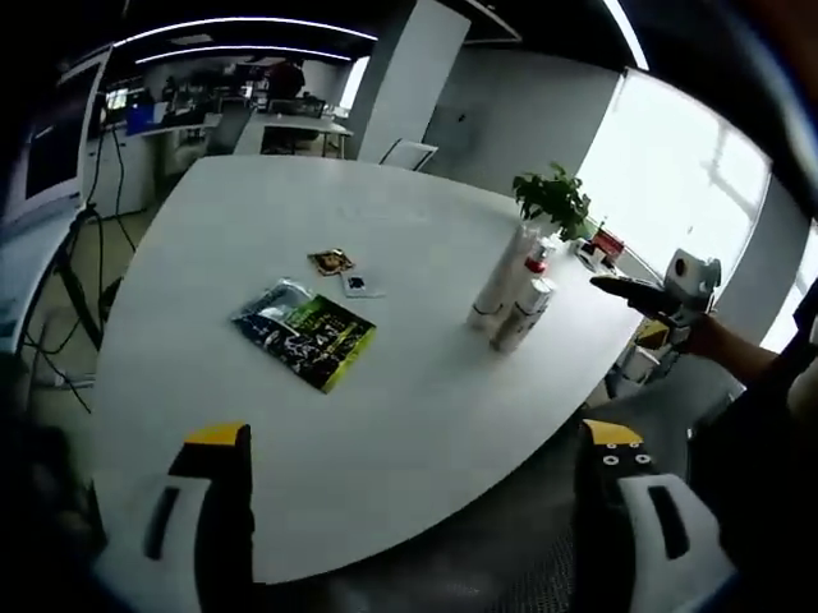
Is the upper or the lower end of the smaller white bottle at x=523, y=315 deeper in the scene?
Lower
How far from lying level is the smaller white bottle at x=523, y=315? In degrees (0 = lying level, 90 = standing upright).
86 degrees
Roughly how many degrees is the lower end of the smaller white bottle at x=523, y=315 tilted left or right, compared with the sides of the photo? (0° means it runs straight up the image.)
35 degrees left
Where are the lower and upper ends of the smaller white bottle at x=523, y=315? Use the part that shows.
x=497, y=351 and x=548, y=278
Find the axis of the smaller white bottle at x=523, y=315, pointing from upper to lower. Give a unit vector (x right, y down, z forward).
[-0.33, 0.76, 0.56]
